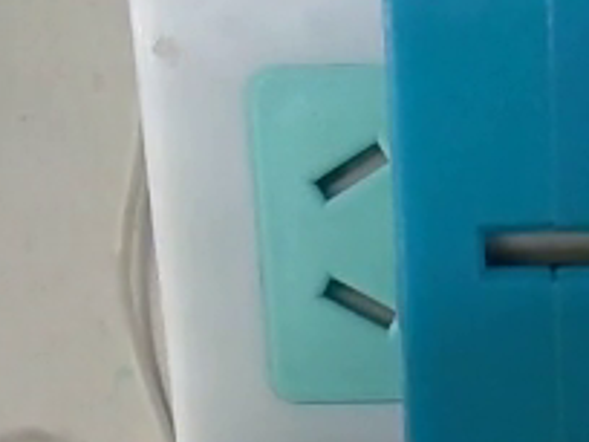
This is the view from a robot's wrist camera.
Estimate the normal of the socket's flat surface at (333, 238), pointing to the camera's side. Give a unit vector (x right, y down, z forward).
(-0.26, 0.04, -0.96)

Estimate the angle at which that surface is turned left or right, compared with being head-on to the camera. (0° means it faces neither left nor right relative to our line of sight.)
13° left

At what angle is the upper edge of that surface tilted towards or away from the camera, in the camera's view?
3° towards the camera

